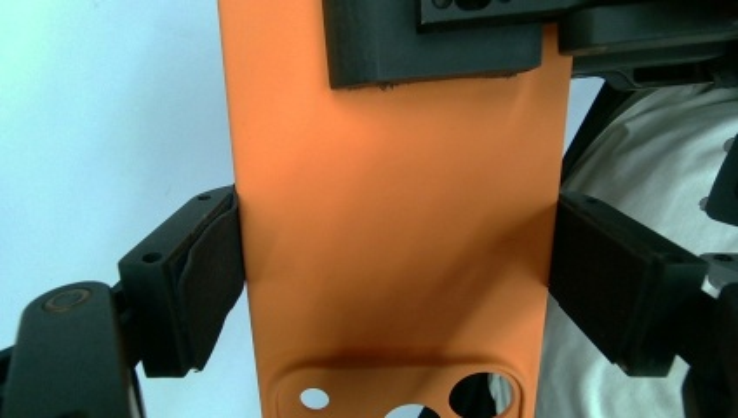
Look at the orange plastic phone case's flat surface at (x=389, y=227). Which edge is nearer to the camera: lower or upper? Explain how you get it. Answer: Normal (right, down, forward): (0.01, 0.20, -0.98)
Result: Upper
